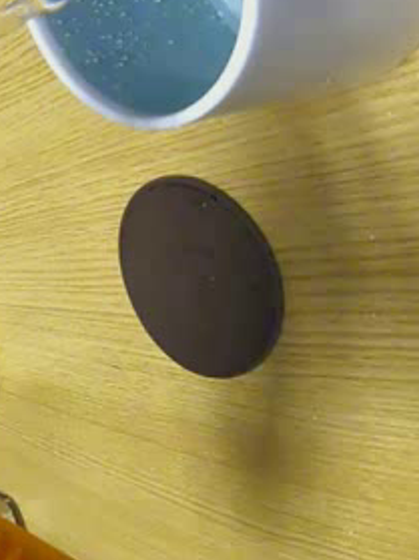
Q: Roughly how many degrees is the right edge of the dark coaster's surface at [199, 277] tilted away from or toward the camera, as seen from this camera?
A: 44° toward the camera.
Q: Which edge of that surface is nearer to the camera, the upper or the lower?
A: The upper edge.
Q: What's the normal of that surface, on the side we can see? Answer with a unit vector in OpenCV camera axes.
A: [-0.65, 0.29, -0.70]
